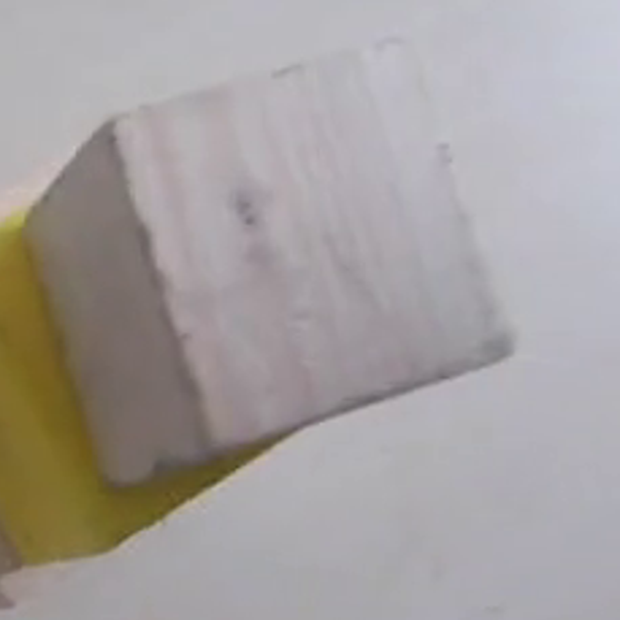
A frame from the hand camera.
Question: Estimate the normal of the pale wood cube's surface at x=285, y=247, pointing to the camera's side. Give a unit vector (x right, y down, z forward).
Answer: (0.40, -0.21, -0.89)

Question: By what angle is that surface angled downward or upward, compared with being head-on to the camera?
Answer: Upward by 16 degrees.

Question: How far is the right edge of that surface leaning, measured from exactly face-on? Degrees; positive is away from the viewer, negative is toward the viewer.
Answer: 23

